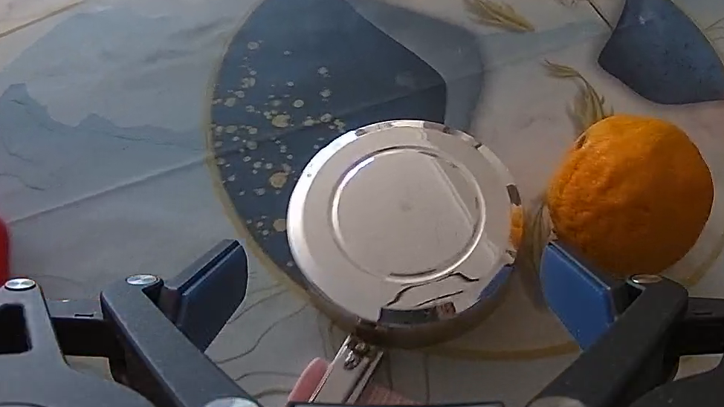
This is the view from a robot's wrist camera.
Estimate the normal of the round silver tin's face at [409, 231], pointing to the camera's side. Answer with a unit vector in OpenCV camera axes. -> (-0.09, -0.48, -0.87)
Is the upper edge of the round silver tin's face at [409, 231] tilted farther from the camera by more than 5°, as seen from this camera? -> Yep
